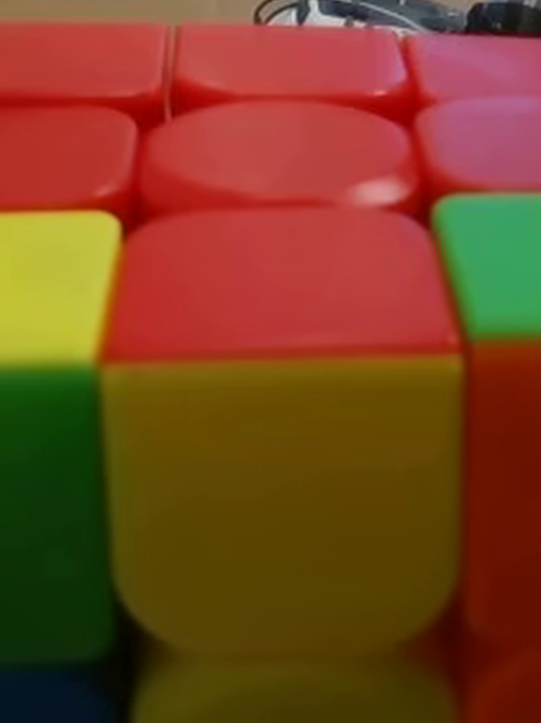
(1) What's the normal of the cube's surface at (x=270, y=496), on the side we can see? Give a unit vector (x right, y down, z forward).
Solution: (0.04, 0.51, -0.86)
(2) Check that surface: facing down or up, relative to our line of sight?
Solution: Down.
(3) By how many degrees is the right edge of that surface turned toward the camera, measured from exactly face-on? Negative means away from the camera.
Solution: -3
